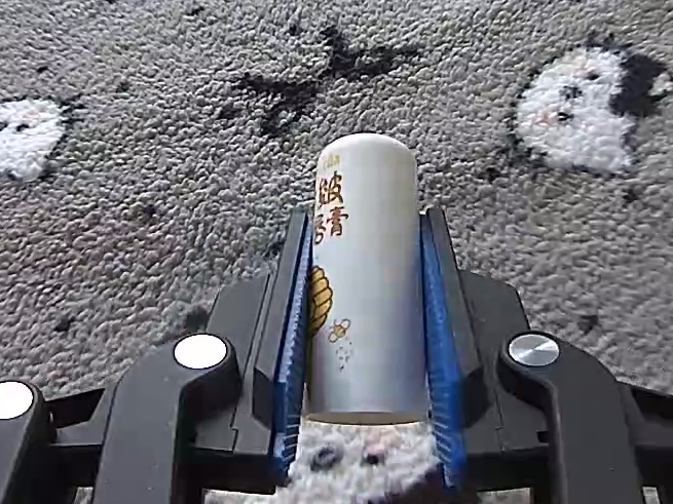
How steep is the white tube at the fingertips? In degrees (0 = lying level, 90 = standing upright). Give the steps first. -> Ends: lower (366, 423); upper (367, 133)
Axis, upper to lower (right, down, forward): x=-0.03, y=0.88, z=-0.48
Up: x=-0.10, y=-0.45, z=-0.89
Result: 2°
